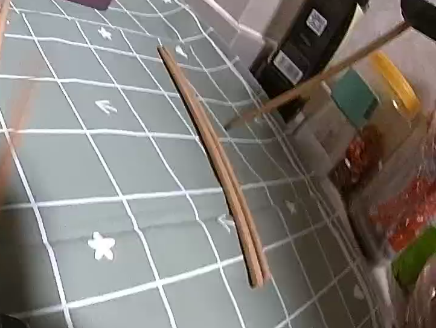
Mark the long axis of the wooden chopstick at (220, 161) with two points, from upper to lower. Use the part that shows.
(159, 46) and (262, 285)
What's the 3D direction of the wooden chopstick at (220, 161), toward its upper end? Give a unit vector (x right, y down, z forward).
x=-0.34, y=-0.74, z=0.58
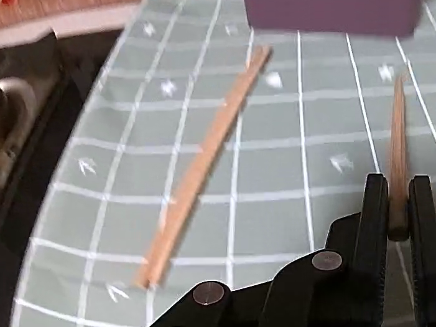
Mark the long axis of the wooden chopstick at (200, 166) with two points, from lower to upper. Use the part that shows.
(145, 289) and (267, 46)
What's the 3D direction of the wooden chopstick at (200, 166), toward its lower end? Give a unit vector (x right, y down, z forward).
x=-0.39, y=0.76, z=-0.53
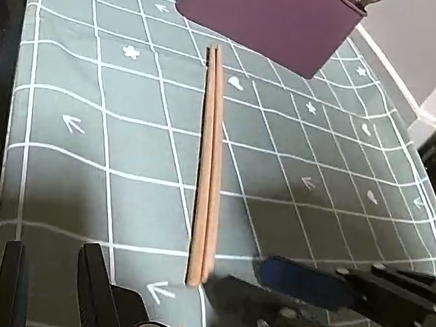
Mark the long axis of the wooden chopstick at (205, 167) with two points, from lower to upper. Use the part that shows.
(191, 287) and (211, 46)
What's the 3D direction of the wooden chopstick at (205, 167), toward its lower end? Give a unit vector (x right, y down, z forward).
x=-0.04, y=0.71, z=-0.70
